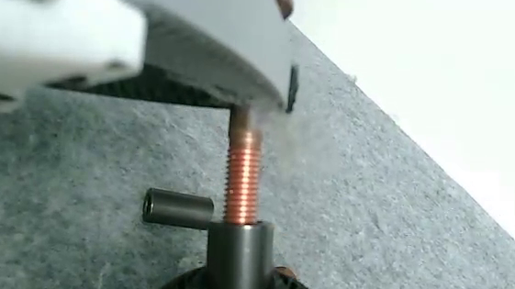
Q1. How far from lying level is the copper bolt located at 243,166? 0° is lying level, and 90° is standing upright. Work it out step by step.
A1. Ends: upper 245,107; lower 240,224
Axis, lower to upper (right, down, forward): [0.05, -1.00, 0.01]
Up: [0.47, -0.68, -0.57]
Result: 44 degrees

